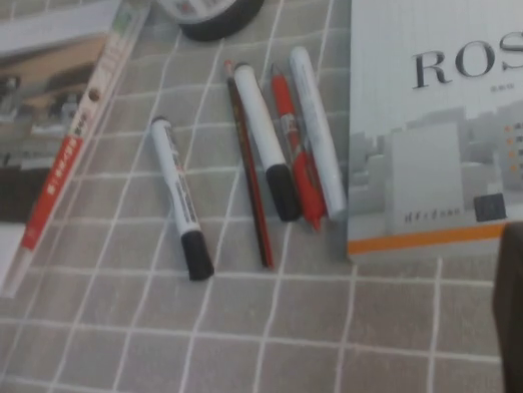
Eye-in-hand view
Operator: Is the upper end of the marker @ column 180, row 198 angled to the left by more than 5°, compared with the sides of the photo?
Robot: yes
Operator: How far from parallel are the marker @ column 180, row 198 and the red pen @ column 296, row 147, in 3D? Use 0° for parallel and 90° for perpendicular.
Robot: 9°
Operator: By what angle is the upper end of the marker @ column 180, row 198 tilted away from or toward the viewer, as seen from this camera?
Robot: 42° away
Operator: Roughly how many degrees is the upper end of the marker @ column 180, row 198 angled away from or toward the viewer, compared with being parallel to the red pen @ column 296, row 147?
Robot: 5° away
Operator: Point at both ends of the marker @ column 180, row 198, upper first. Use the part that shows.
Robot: column 156, row 117 and column 204, row 279
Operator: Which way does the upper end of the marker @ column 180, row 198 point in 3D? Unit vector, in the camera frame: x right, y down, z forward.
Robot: x=-0.30, y=-0.72, z=0.62
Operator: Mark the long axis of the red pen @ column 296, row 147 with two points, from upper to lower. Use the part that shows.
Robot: column 273, row 65 and column 319, row 229
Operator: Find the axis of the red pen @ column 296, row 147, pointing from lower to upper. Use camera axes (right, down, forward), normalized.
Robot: x=-0.18, y=-0.81, z=0.56
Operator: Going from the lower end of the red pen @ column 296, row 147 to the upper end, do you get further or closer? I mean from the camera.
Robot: further
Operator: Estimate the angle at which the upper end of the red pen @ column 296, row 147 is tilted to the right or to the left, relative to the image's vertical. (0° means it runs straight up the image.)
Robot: 16° left
